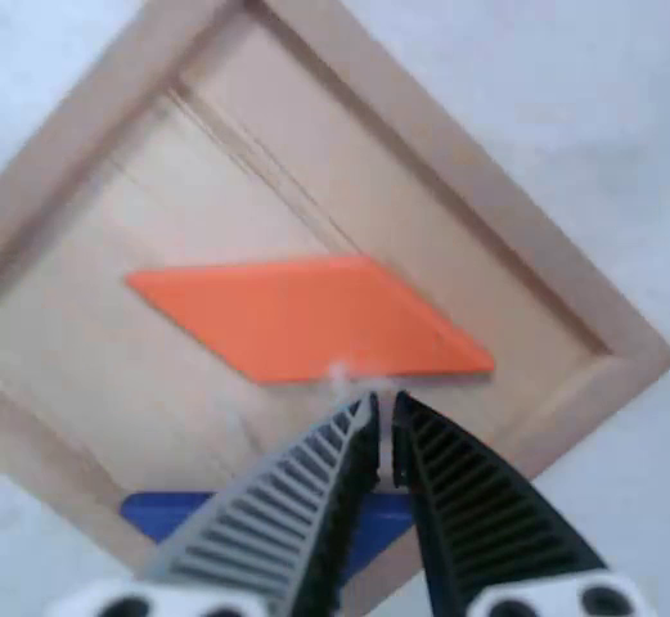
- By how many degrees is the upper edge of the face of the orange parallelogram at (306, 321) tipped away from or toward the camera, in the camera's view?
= 16 deg toward
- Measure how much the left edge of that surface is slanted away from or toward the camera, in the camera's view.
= 13 deg away
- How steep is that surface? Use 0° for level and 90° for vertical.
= 1 deg
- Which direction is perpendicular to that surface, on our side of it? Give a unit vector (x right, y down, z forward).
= (-0.17, 0.24, -0.96)
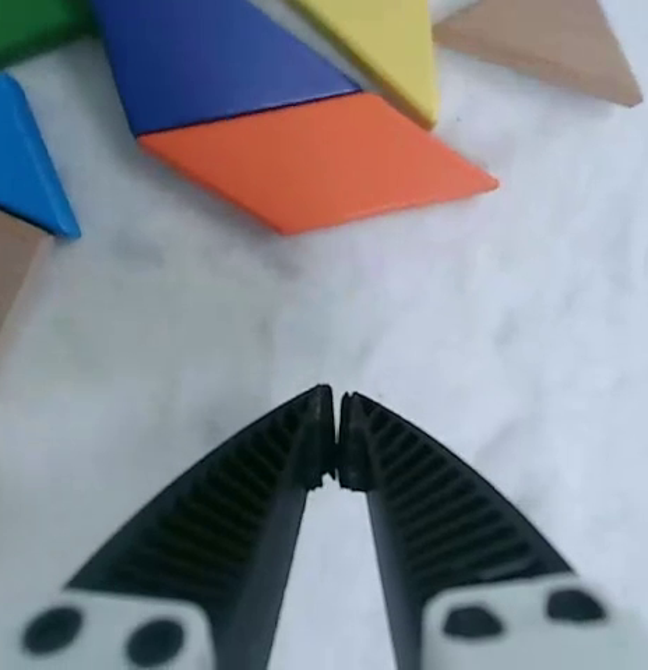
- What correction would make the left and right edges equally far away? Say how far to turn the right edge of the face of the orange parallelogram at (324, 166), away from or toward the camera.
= Turn it 2 deg toward the camera
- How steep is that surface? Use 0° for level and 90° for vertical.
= 2 deg
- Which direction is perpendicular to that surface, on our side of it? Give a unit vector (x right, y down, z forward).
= (0.03, 0.11, -0.99)
